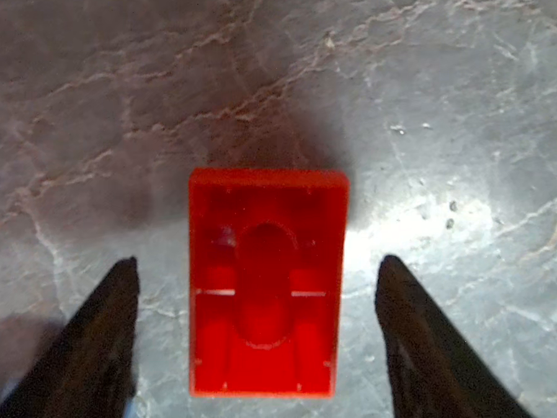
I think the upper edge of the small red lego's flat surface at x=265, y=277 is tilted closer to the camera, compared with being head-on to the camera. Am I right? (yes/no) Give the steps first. Normal (right, down, forward): [0.05, 0.51, -0.86]
Result: Yes.
